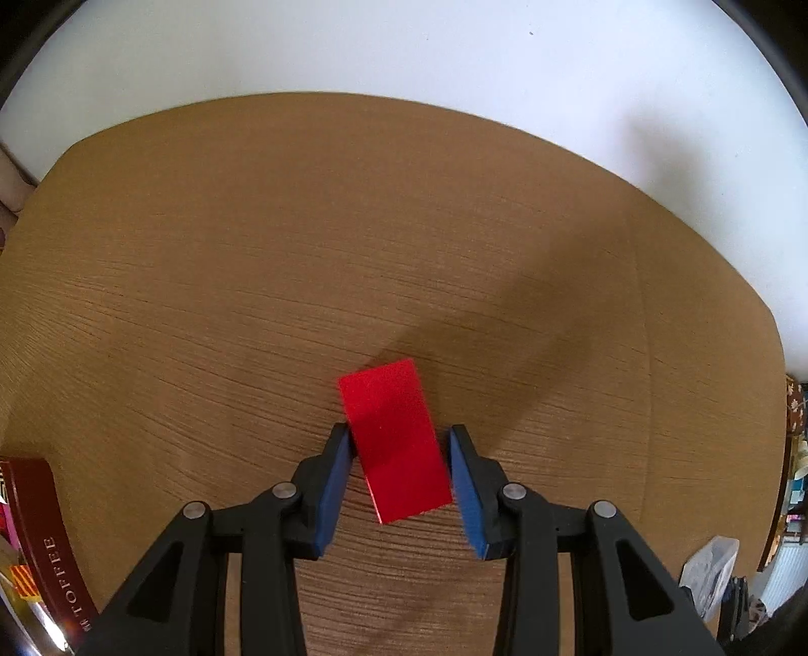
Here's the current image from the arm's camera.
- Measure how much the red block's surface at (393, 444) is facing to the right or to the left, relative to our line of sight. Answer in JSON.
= {"direction": "right", "degrees": 3}
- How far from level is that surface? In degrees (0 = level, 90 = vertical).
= 3°
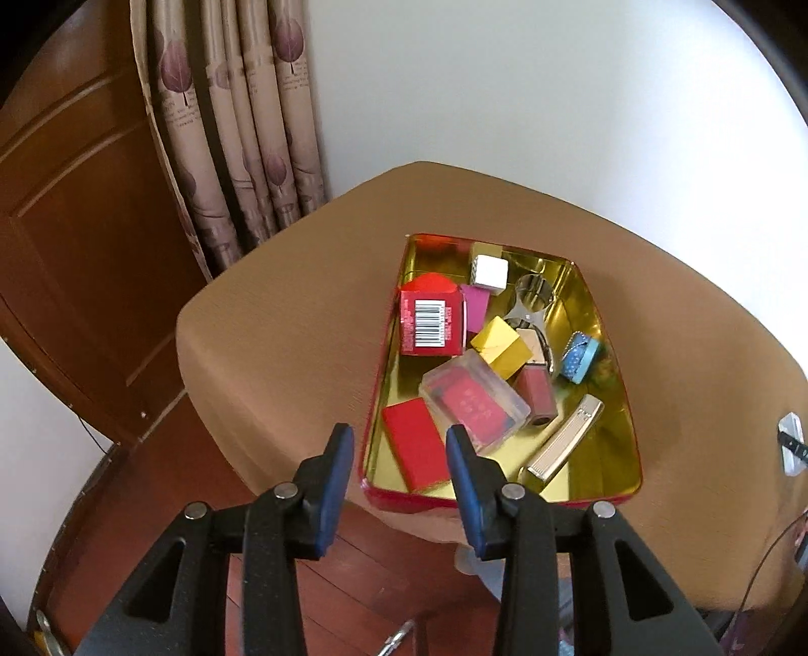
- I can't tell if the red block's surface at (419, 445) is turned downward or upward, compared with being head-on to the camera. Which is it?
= up
